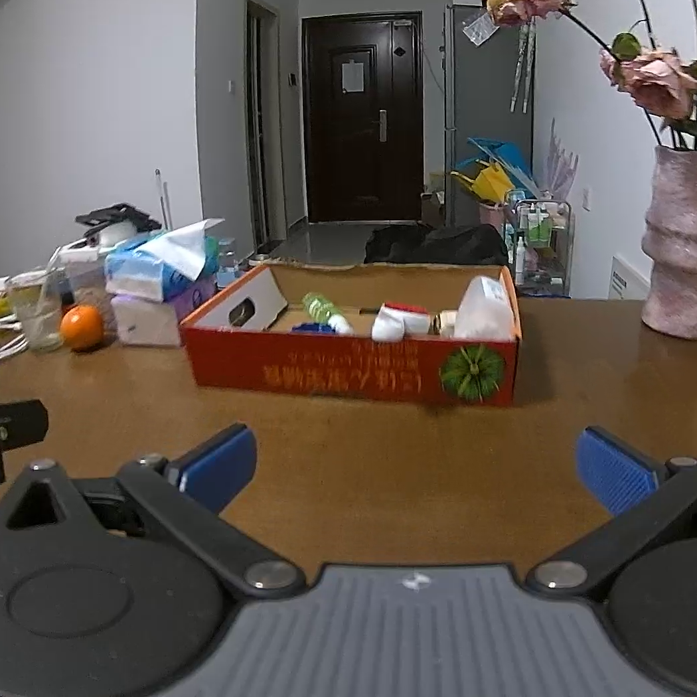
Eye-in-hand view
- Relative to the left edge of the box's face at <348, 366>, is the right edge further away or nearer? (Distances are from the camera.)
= nearer
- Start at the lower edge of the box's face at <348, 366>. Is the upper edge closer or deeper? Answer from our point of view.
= closer
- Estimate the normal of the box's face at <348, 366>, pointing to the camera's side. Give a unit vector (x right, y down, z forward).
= x=-0.23, y=0.47, z=-0.85
